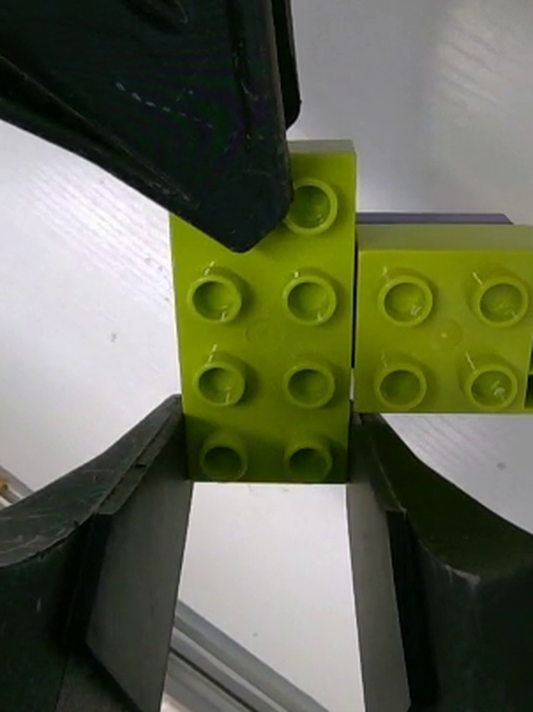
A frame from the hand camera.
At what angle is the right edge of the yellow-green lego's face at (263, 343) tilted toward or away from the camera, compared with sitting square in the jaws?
Toward the camera by 1 degree

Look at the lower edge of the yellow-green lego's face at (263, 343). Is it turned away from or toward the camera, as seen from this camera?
Away from the camera

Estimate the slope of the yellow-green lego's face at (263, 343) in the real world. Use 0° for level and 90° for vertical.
14 degrees

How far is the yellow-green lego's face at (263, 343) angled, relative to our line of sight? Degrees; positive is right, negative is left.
-4

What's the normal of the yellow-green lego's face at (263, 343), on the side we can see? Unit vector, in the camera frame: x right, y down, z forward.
x=-0.06, y=0.38, z=-0.92

